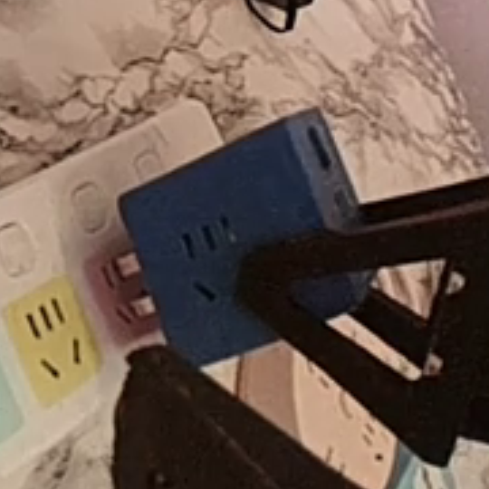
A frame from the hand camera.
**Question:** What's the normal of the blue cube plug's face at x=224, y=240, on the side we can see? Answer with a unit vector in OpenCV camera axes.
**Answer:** (-0.24, 0.16, -0.96)

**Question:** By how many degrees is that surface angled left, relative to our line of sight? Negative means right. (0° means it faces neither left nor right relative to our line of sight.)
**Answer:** 16

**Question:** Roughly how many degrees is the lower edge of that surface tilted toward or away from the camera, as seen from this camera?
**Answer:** Away by 9 deg.

